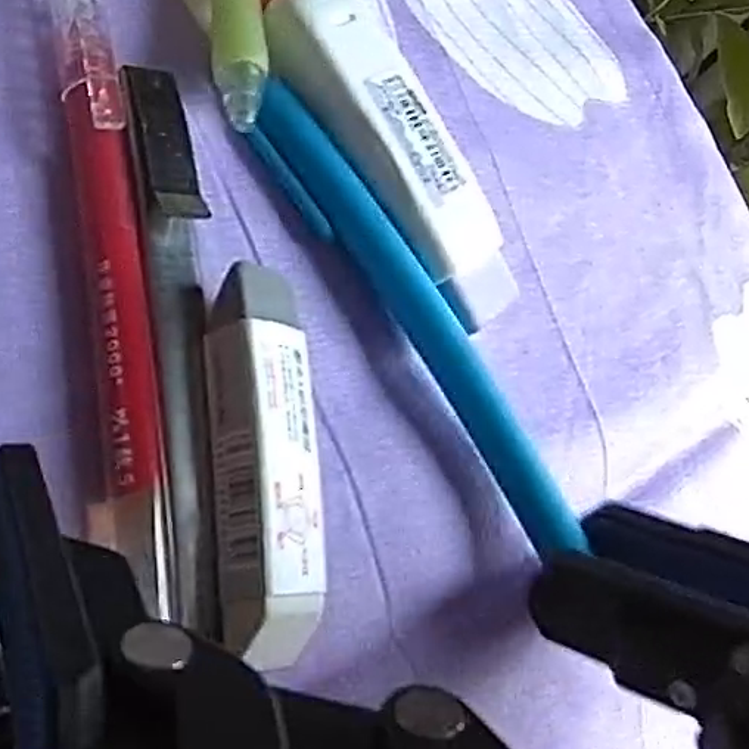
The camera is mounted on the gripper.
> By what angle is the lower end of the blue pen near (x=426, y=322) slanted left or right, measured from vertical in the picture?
right by 34 degrees
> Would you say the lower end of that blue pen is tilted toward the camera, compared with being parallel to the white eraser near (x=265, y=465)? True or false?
false
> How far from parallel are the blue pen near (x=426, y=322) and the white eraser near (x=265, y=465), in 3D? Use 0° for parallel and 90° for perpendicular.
31 degrees
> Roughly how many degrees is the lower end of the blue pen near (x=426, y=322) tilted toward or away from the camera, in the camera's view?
0 degrees
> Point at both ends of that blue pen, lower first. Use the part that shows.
(x=574, y=566) and (x=253, y=91)
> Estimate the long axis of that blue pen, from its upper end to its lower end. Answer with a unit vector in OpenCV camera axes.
(0.58, 0.82, 0.01)
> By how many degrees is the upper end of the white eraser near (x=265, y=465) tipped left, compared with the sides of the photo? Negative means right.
3
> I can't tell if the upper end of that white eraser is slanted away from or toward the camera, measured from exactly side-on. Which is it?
away from the camera
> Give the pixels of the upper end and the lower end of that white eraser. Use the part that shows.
(x=249, y=261) and (x=267, y=669)
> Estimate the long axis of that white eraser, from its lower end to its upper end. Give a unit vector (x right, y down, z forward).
(-0.12, -0.96, 0.25)
